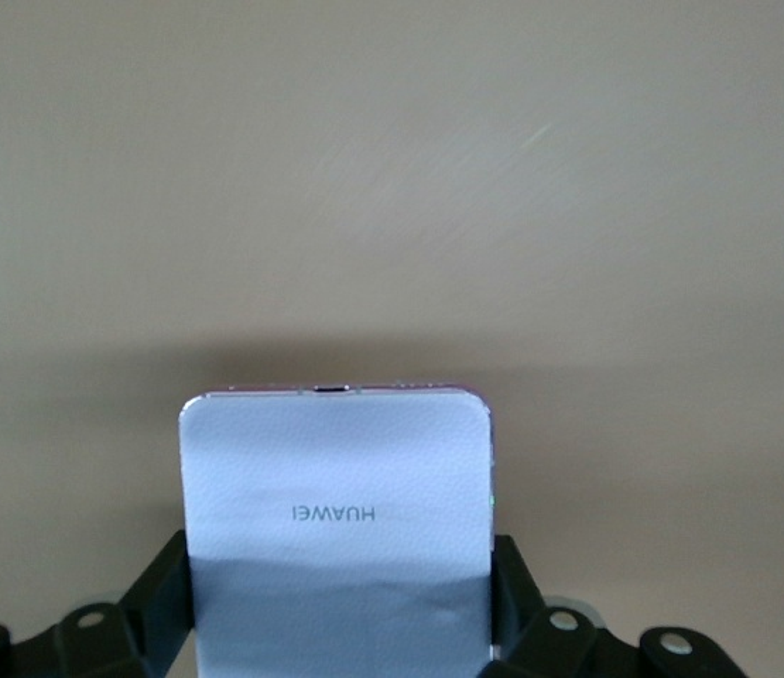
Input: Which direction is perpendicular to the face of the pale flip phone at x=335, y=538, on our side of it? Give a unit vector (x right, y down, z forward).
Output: [-0.02, 0.09, -1.00]
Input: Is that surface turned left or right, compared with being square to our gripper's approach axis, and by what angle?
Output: Left by 2 degrees.
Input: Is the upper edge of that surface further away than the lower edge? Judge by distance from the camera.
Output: No.
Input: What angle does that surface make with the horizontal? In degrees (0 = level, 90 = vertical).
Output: 4 degrees.
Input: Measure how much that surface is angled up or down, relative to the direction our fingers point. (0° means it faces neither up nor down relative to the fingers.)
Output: Down by 1 degree.
